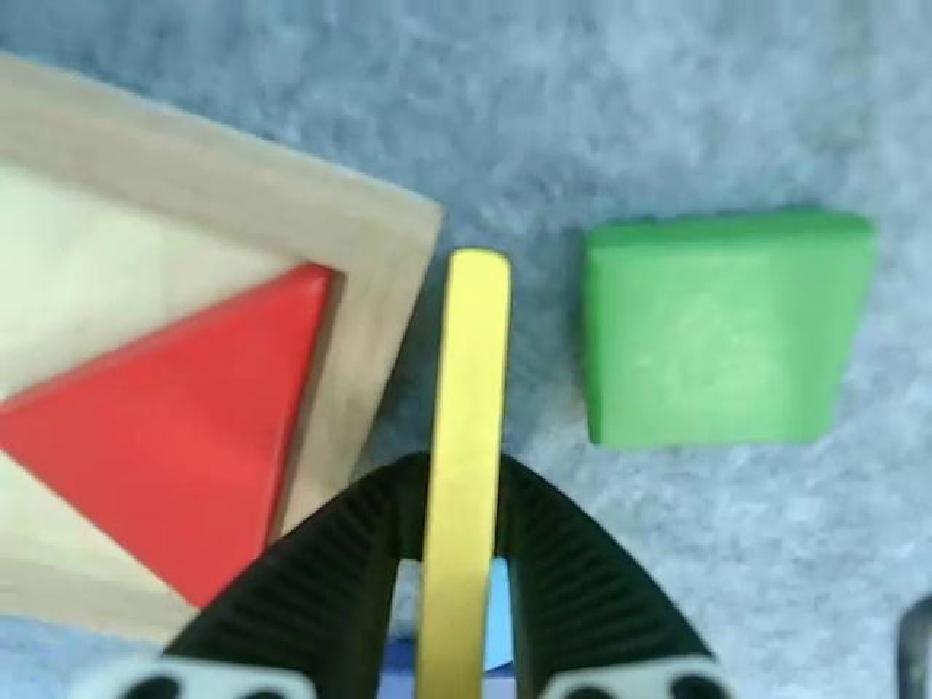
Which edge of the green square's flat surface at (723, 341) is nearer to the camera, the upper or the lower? The upper edge
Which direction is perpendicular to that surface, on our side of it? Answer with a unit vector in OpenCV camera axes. [-0.11, 0.57, -0.82]
